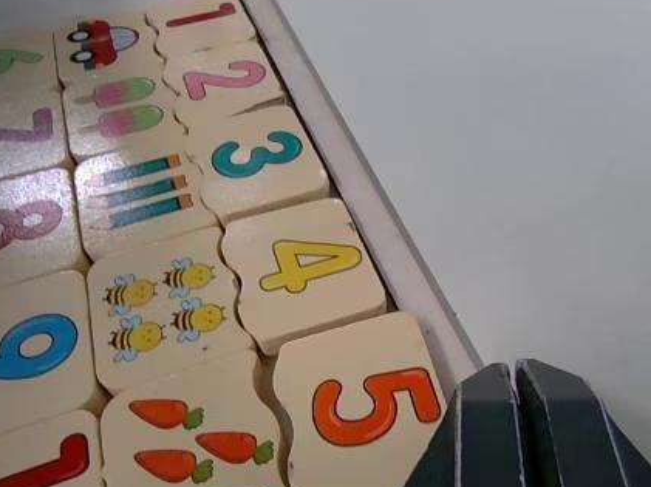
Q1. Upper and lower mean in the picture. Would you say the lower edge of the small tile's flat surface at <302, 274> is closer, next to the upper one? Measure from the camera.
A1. Yes

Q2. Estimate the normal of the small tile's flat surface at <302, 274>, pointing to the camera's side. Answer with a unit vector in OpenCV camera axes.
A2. x=-0.14, y=-0.73, z=-0.67

